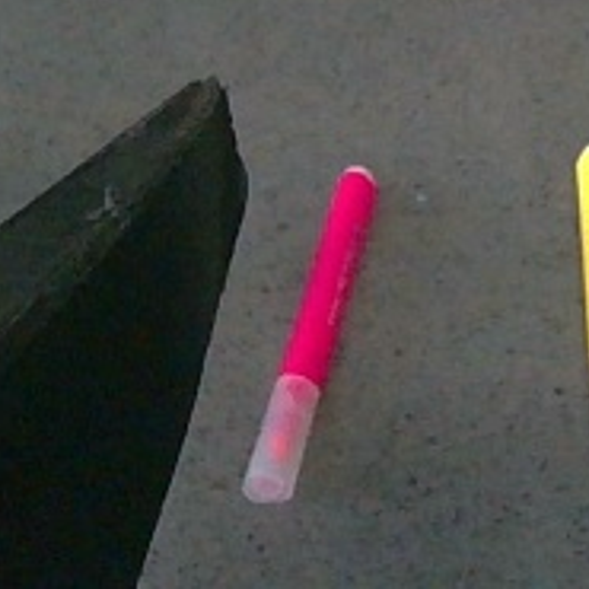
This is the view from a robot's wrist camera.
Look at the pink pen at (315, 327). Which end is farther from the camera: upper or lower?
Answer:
upper
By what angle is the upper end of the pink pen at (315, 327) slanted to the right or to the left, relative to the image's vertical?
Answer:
17 degrees right
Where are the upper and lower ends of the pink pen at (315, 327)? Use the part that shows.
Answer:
(363, 167) and (263, 503)
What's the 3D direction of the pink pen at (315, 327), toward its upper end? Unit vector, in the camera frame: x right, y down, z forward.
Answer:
x=0.22, y=-0.76, z=0.61
